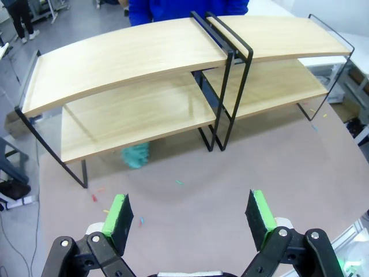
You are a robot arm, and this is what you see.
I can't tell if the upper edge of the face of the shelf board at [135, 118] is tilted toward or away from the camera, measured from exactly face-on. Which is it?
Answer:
away
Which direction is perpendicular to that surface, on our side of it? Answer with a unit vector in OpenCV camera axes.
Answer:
(0.01, -0.54, -0.84)
